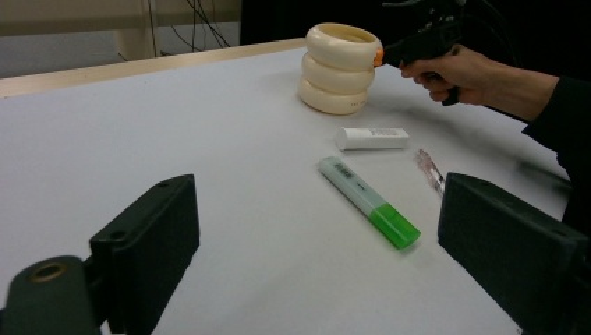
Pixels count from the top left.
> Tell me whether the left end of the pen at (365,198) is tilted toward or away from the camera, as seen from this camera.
away
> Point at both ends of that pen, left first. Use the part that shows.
(323,157) and (411,243)
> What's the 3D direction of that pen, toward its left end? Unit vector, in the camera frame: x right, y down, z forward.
(-0.54, -0.60, 0.59)
